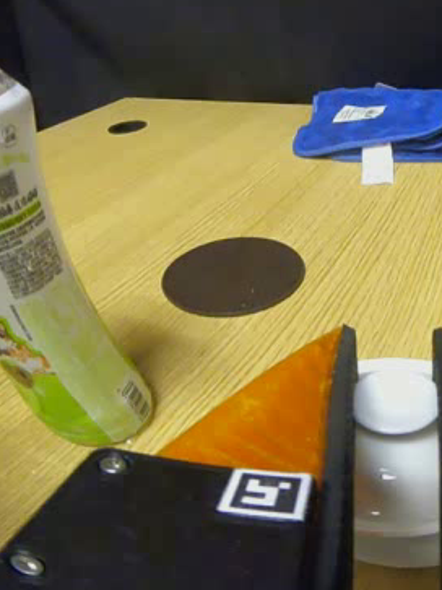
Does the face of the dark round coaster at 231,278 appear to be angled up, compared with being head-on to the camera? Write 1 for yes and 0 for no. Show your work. Normal (right, down, forward): x=-0.20, y=-0.77, z=-0.60
Result: 1
